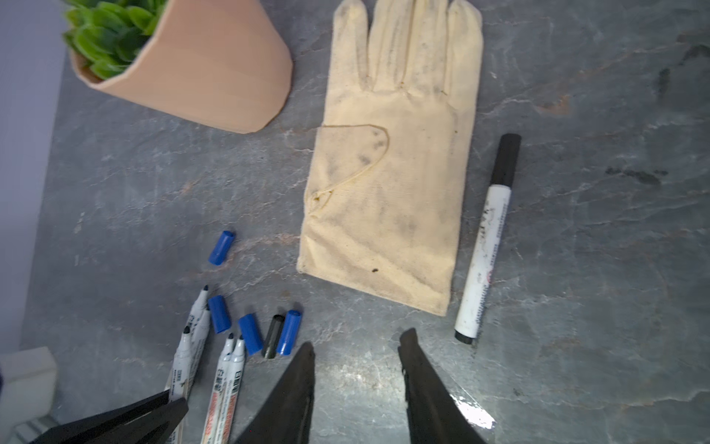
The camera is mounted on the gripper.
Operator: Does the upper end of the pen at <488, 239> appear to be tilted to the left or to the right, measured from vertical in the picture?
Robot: right
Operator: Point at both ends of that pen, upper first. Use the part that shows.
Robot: <513, 133> and <463, 342>
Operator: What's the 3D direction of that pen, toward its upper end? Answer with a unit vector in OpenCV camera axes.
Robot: (0.25, -0.97, -0.02)
